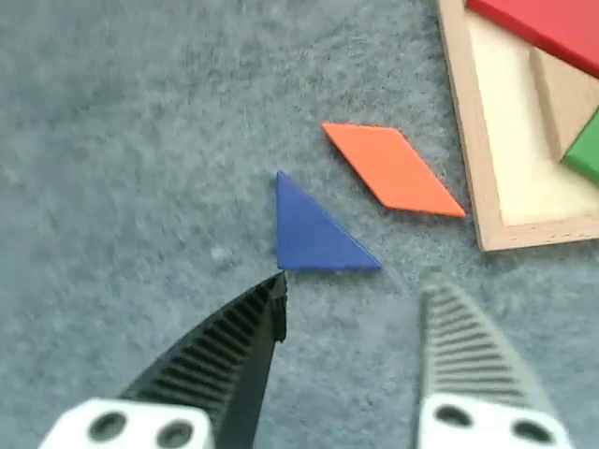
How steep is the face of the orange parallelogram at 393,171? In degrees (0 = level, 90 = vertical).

1°

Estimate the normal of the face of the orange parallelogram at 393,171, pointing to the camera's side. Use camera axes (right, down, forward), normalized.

(-0.17, -0.07, -0.98)

